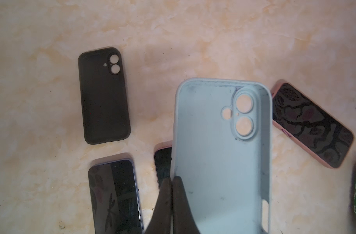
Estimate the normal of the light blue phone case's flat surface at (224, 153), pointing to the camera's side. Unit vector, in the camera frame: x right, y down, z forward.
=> (0.15, 0.00, -0.99)
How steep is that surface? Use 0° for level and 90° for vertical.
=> 6°
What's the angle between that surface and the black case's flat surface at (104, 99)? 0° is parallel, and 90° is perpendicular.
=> 5°
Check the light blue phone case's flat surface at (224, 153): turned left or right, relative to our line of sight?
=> Right
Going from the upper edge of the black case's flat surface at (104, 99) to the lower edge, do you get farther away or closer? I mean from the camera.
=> Closer
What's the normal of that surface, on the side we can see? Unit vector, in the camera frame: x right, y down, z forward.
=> (0.10, -0.08, -0.99)
